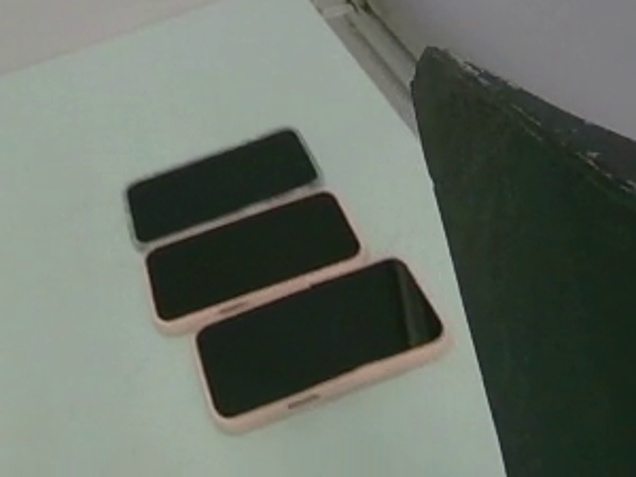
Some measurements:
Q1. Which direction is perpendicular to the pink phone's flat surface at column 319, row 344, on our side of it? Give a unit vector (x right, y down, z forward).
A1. x=-0.15, y=-0.61, z=-0.78

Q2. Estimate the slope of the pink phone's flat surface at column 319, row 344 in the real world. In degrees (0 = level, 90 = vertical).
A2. 3 deg

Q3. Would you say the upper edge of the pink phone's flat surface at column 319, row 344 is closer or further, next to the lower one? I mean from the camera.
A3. Further

